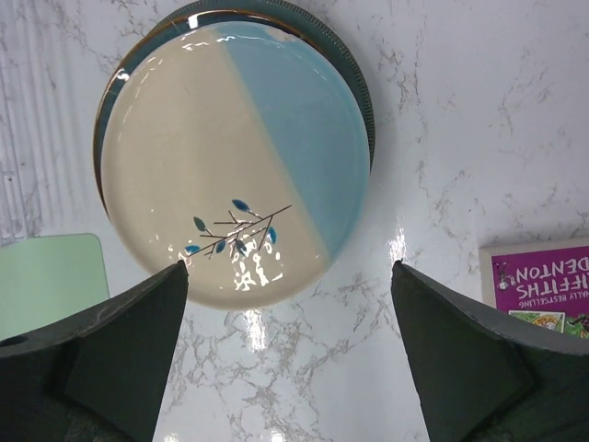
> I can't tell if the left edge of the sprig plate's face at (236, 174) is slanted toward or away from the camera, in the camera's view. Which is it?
away
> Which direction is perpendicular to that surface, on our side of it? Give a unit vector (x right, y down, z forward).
x=-0.22, y=0.07, z=-0.97
